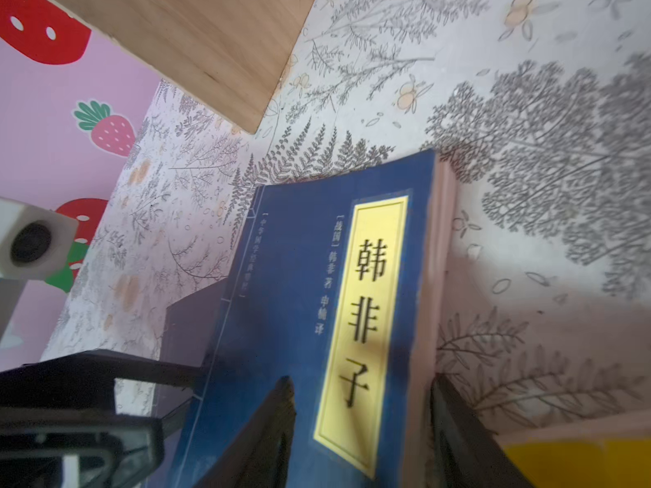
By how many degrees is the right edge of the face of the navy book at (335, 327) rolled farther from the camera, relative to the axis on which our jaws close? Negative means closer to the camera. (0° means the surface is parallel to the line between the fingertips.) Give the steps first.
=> Normal (right, down, forward): x=-0.68, y=-0.29, z=-0.67
Line between the fingertips: x=0.99, y=0.00, z=-0.12
Result: -36
